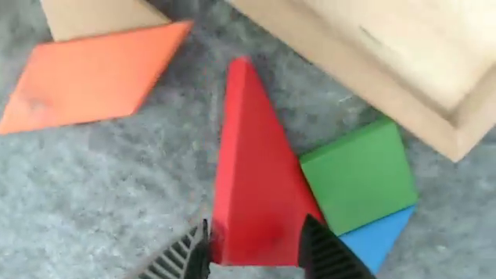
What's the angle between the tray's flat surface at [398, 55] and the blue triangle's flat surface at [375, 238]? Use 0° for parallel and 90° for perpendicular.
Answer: 5°
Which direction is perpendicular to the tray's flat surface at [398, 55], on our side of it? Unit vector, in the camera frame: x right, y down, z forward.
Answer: [0.05, 0.30, -0.95]
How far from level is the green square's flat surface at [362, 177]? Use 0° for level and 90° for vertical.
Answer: 2°
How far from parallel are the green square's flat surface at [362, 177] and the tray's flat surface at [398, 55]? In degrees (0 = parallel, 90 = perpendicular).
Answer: 3°
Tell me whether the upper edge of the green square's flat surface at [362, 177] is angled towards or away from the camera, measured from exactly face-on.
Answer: towards the camera
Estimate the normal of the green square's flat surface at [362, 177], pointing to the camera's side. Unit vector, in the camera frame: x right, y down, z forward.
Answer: [-0.01, 0.31, -0.95]
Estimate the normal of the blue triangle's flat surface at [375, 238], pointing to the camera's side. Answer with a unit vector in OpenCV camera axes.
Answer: [-0.02, 0.26, -0.97]
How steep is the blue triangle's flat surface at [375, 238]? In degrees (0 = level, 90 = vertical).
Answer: 4°
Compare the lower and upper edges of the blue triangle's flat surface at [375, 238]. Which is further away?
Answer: the lower edge
